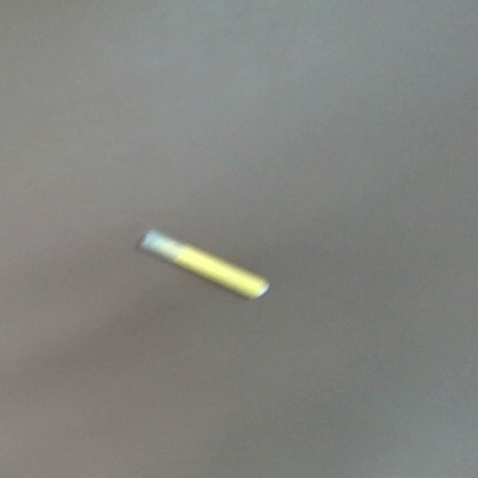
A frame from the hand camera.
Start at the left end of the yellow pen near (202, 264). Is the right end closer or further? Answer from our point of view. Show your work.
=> Ends: right (265, 293); left (142, 236)
Axis, left to right (right, down, forward): (0.80, 0.42, 0.43)
Result: further
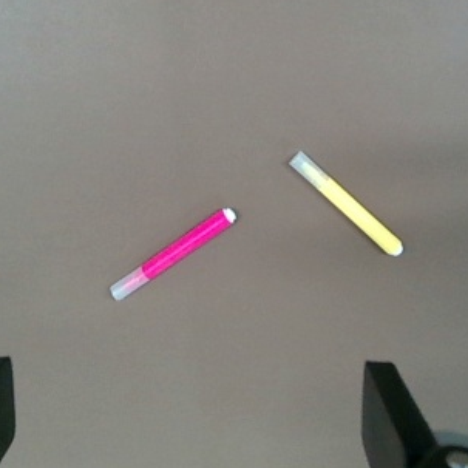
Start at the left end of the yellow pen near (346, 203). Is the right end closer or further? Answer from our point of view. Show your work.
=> Ends: right (400, 252); left (294, 156)
Axis, left to right (right, down, forward): (0.74, 0.64, 0.21)
Result: further
